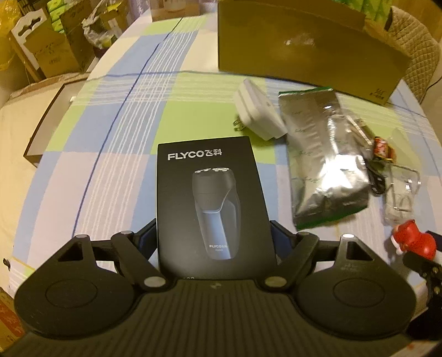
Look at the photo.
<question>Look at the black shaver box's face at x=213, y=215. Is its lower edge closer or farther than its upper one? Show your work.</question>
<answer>Normal (right, down, forward): x=0.02, y=-0.46, z=-0.89
Result: Closer.</answer>
